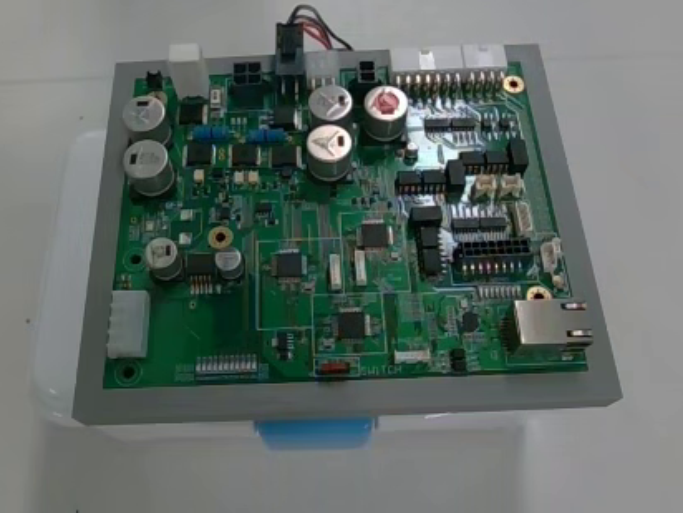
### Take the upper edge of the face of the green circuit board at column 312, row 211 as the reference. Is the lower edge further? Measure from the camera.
No

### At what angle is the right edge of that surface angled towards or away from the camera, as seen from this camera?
2° towards the camera

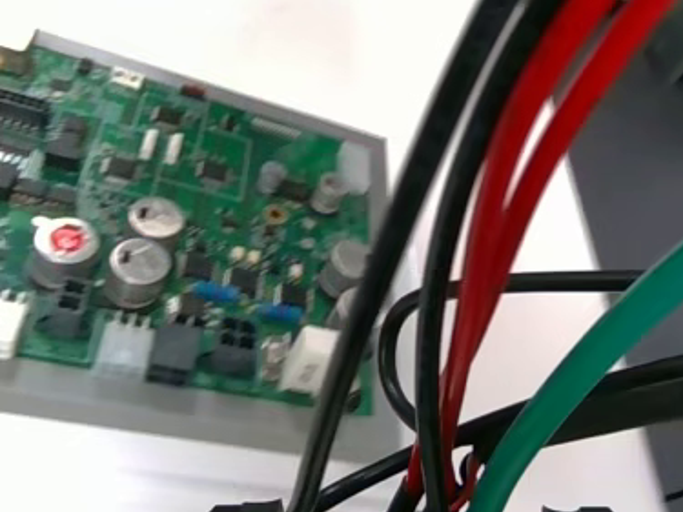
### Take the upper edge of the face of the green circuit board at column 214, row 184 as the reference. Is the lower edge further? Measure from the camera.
No

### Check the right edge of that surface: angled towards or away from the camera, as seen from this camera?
Away from the camera

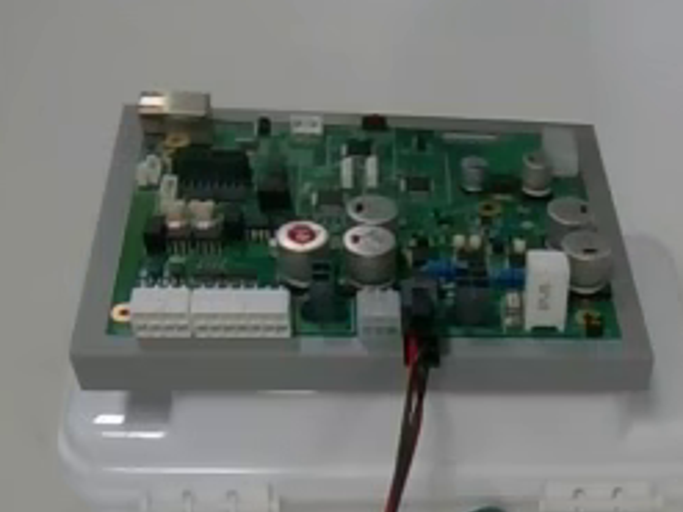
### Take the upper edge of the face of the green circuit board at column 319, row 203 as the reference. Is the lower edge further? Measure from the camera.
No

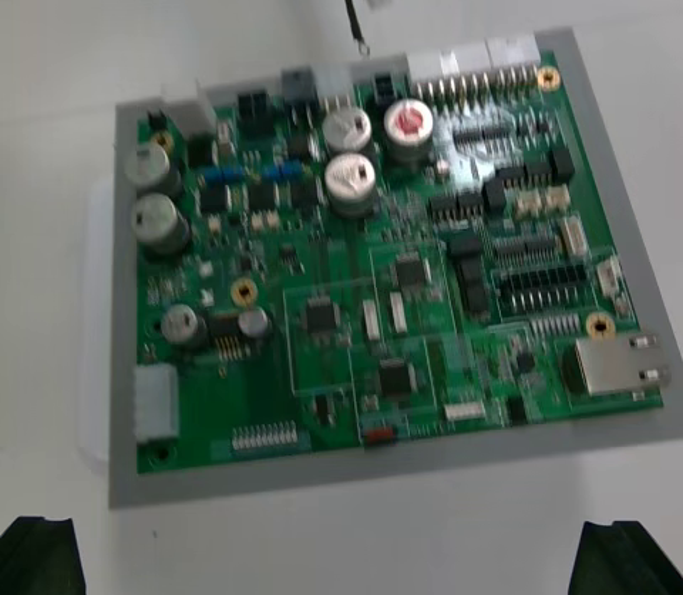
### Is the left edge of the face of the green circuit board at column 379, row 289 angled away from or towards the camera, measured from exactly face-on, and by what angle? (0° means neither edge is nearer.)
3° away from the camera

